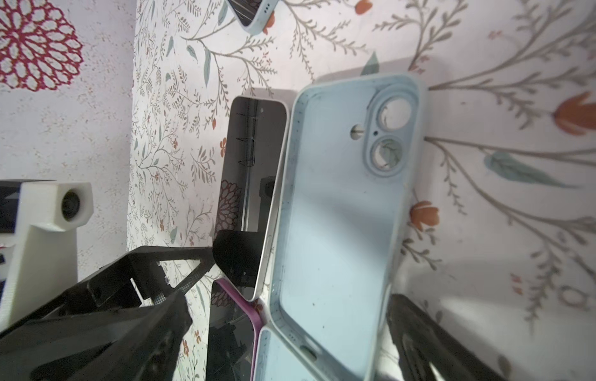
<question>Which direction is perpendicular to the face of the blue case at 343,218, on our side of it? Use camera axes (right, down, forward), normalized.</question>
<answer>(-0.65, 0.02, -0.76)</answer>
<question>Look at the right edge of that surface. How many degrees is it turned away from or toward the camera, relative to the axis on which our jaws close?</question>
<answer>43° toward</answer>
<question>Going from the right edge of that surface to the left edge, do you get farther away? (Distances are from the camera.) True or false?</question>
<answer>true</answer>
